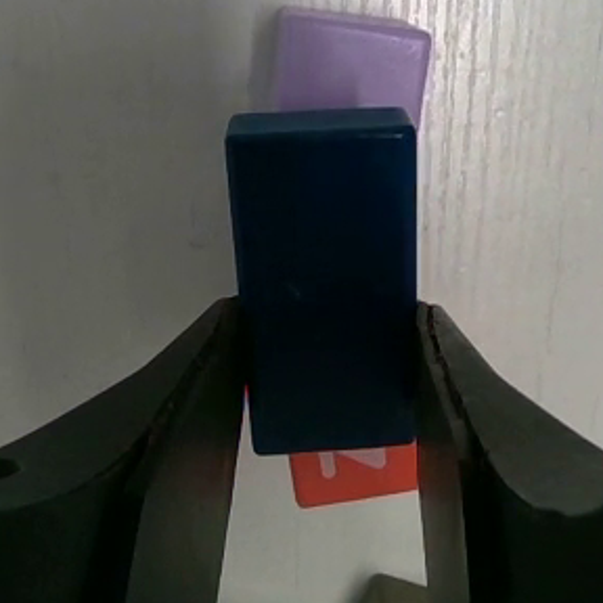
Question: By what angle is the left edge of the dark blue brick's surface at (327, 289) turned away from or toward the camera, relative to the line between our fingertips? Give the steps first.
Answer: Normal (right, down, forward): [0.02, 0.46, -0.89]
Line between the fingertips: [1.00, 0.01, -0.08]
Result: 6° toward

